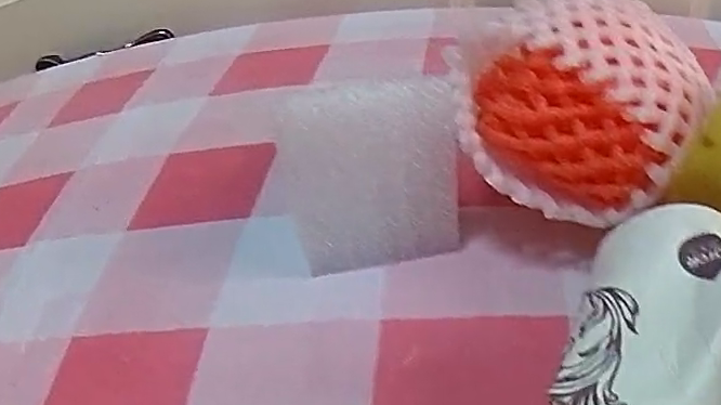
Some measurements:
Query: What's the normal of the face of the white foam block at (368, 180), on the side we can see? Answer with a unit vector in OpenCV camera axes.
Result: x=0.00, y=0.56, z=-0.83
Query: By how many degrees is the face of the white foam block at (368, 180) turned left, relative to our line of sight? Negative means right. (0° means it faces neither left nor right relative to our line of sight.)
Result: 0
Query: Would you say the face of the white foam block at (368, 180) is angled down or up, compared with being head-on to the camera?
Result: down
